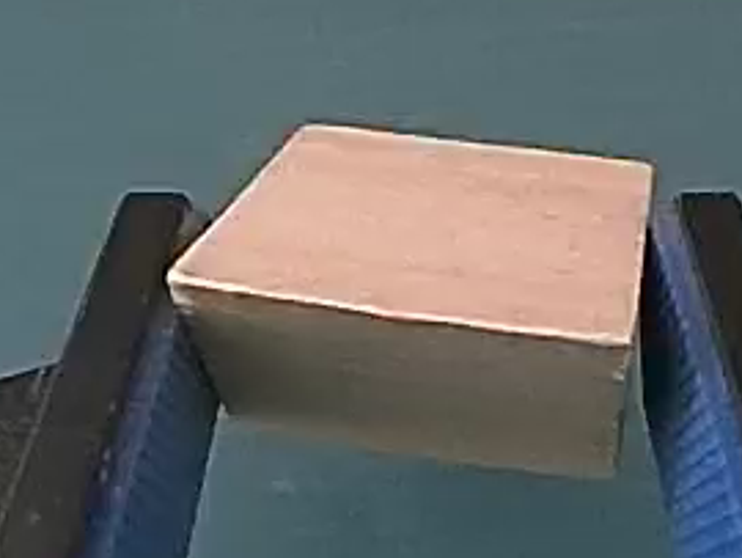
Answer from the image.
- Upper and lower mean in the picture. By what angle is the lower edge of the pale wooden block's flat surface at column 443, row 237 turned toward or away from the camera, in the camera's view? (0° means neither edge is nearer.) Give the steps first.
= Normal (right, down, forward): (0.06, -0.87, -0.48)
Result: 63° toward
